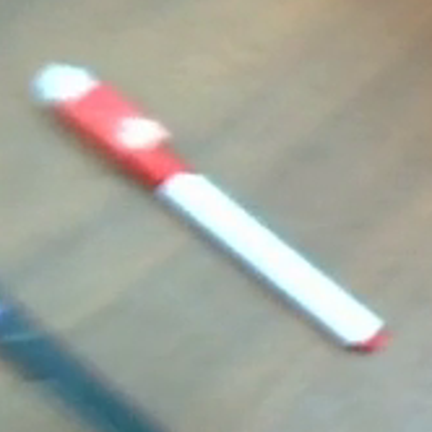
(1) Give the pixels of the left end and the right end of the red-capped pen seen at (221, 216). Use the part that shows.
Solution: (42, 69) and (380, 346)
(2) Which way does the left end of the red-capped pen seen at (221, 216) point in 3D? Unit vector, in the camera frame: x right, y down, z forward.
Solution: x=-0.75, y=-0.66, z=0.03
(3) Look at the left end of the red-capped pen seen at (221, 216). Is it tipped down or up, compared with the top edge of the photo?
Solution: Up
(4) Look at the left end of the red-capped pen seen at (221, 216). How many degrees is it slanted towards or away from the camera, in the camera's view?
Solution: Away from the camera by 2 degrees
